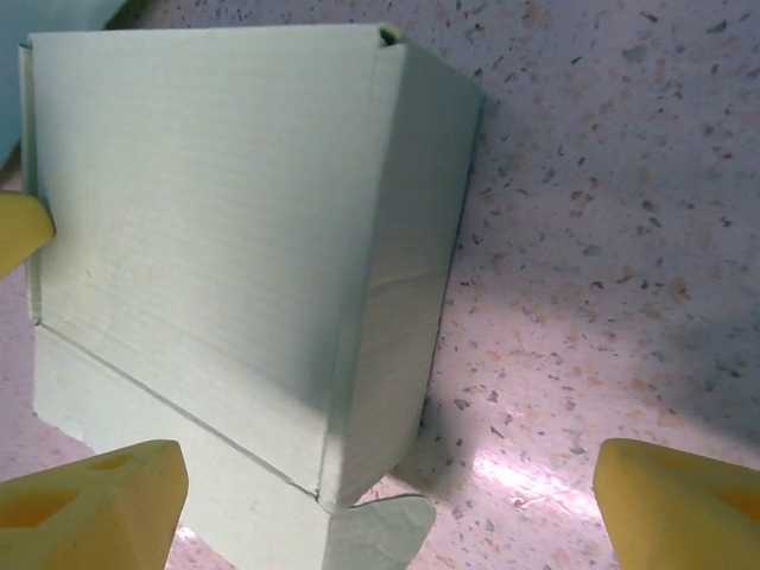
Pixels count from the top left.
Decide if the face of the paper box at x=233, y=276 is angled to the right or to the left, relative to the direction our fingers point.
Left
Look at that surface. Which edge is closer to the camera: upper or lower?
Upper
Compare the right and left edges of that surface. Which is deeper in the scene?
Left
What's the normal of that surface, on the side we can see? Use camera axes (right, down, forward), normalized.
[-0.53, 0.12, -0.84]
